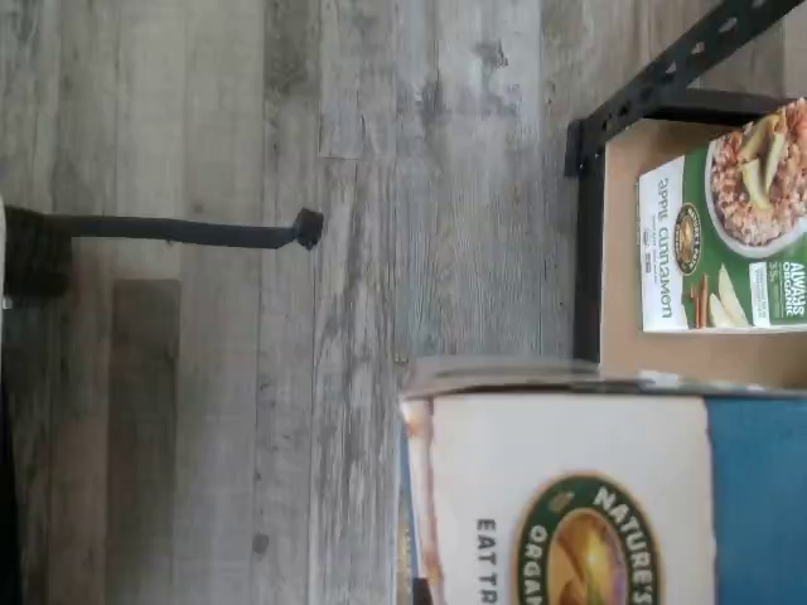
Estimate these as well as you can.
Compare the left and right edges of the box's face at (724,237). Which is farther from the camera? left
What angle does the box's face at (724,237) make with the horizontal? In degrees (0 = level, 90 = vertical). 87 deg
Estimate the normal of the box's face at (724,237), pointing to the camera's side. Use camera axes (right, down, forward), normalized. (-0.99, 0.01, -0.15)
